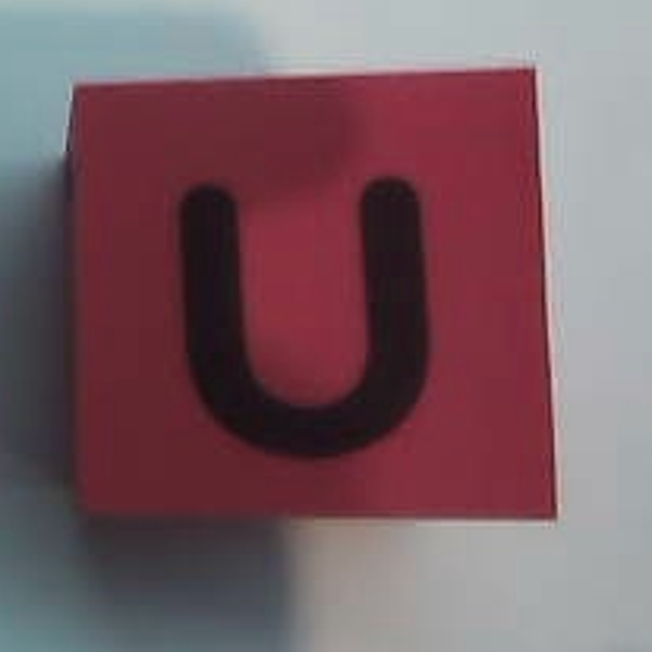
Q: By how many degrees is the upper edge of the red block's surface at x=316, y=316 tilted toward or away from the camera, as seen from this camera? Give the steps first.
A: Normal (right, down, forward): [0.20, -0.06, -0.98]
Result: 4° away.
